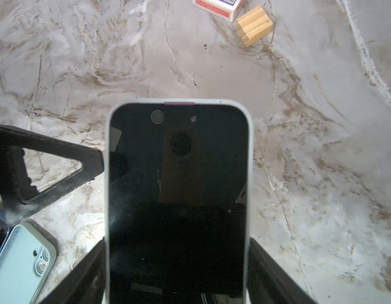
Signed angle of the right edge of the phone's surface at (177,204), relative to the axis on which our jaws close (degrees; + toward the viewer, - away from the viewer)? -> 2
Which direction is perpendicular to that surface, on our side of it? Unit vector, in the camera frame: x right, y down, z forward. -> (0.08, 0.02, -1.00)
